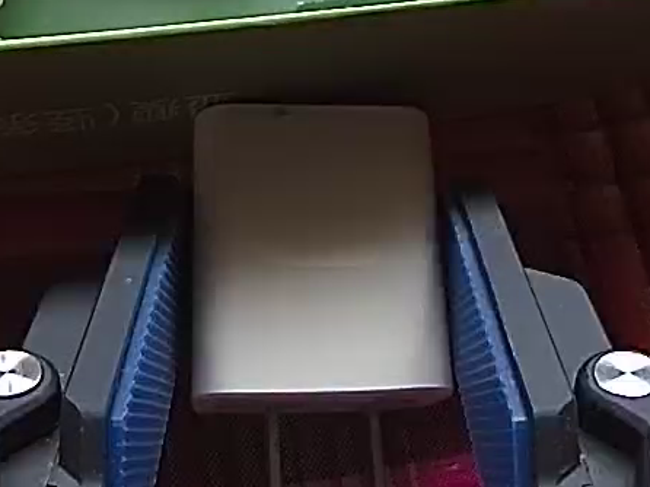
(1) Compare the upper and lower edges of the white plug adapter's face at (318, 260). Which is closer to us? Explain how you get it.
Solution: Normal (right, down, forward): [0.06, -0.29, -0.96]
Result: lower
